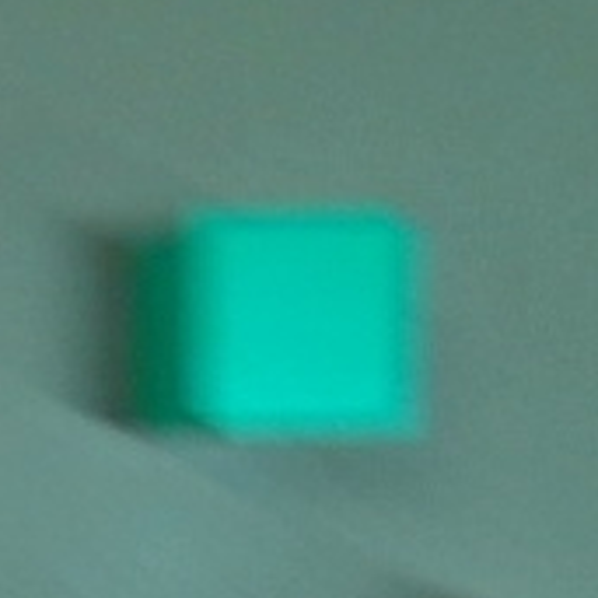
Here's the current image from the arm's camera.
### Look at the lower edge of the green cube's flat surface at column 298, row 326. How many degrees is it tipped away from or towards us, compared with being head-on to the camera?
Towards us by 4°

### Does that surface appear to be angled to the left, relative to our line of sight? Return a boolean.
False

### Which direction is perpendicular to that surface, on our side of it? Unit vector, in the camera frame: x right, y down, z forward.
x=0.39, y=-0.09, z=-0.92

